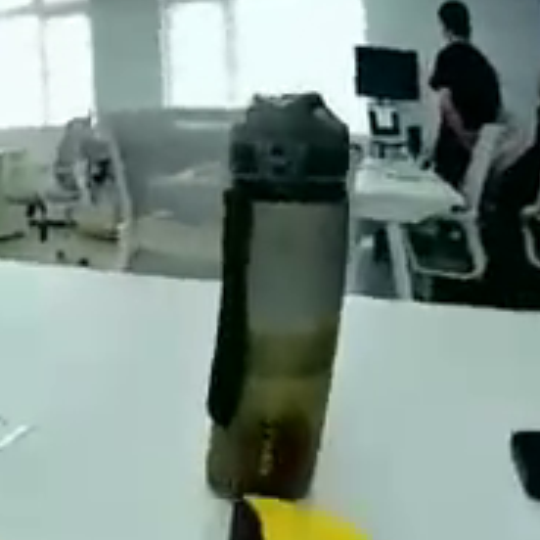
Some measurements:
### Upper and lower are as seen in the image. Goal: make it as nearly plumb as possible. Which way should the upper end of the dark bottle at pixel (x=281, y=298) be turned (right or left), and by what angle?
turn it 1 degree left

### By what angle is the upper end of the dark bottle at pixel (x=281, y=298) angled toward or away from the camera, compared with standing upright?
0 degrees

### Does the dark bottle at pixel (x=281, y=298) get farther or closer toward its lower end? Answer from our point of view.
farther

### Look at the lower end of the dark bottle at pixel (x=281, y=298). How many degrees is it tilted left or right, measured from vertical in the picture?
6 degrees left

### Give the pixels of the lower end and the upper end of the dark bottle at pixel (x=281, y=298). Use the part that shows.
(x=249, y=500) and (x=288, y=94)

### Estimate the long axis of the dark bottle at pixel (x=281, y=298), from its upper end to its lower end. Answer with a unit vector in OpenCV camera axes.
[-0.07, 0.97, 0.23]

